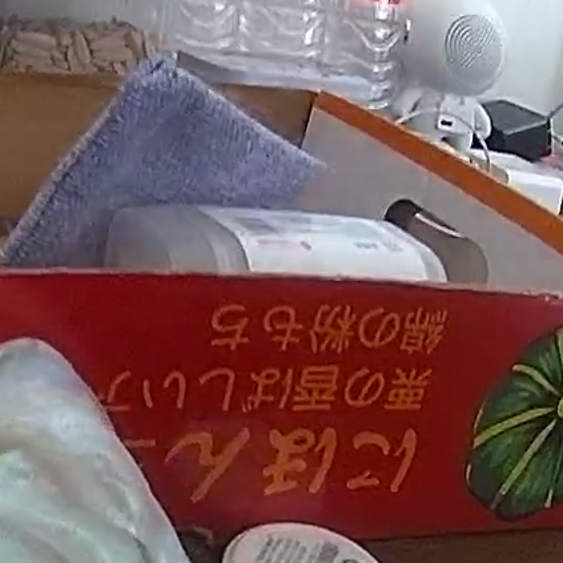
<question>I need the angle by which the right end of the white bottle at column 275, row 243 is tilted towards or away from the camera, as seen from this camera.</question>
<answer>away by 31 deg</answer>
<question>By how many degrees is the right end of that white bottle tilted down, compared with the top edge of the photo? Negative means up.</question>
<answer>3</answer>
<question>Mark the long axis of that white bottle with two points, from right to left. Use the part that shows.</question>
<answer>column 448, row 256 and column 101, row 237</answer>
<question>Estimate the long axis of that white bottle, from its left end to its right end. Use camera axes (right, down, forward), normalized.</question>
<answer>(0.86, 0.01, 0.50)</answer>
